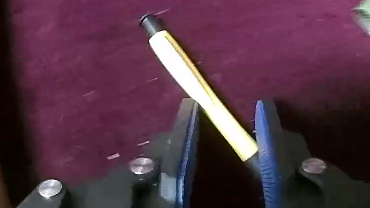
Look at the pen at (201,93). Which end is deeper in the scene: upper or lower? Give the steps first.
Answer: Ends: upper (142,16); lower (264,168)
Axis, lower to upper (right, down, forward): x=-0.60, y=-0.77, z=0.22
Result: Upper
